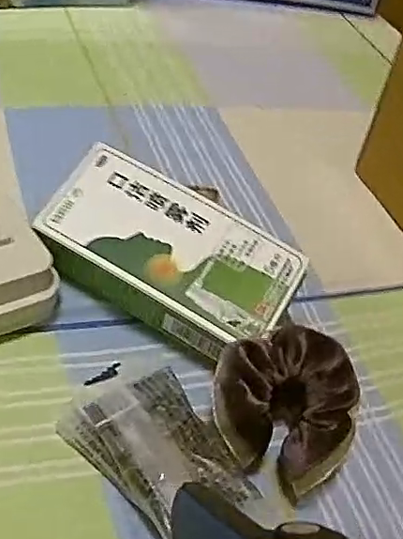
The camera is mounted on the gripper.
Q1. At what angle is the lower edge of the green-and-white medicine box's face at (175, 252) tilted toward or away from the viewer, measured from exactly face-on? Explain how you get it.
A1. Normal (right, down, forward): [0.13, -0.46, -0.88]
Result: 29 degrees toward the viewer

